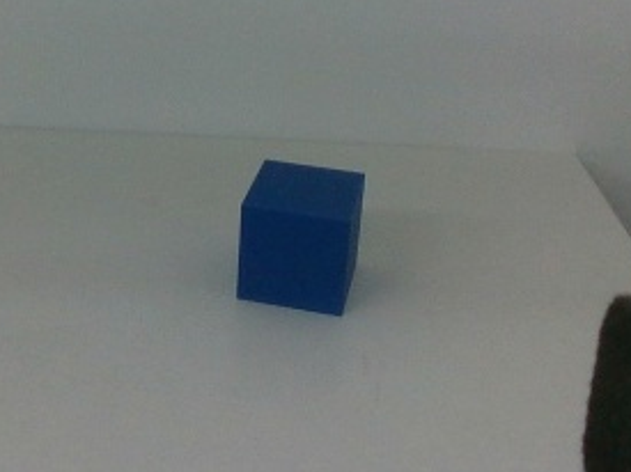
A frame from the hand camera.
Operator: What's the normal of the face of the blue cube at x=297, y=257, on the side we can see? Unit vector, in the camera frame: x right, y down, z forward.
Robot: [-0.15, 0.55, -0.82]
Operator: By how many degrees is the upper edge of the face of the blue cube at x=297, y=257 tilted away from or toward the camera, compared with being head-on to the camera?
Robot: 35 degrees toward the camera.
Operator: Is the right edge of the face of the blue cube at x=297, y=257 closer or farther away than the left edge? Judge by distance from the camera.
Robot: Closer.
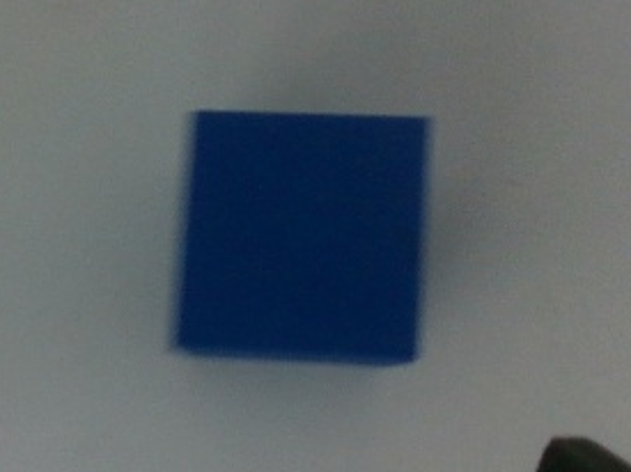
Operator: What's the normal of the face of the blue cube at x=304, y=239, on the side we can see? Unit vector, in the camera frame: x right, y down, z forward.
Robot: [0.08, -0.17, -0.98]
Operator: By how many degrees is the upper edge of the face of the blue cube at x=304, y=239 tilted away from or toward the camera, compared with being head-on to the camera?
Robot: 10 degrees away from the camera.
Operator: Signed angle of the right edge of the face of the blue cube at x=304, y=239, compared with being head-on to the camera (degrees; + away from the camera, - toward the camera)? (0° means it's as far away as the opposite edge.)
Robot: 4
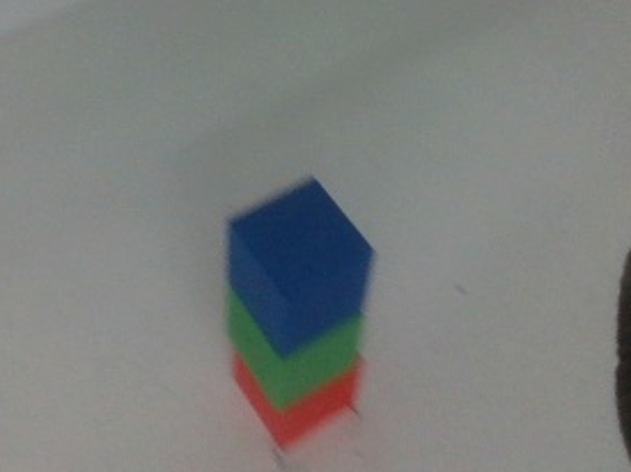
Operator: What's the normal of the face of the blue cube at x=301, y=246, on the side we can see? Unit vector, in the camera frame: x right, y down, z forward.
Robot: [0.05, -0.51, -0.86]
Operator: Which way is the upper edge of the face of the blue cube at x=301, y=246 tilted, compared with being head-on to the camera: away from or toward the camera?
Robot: Away from the camera.
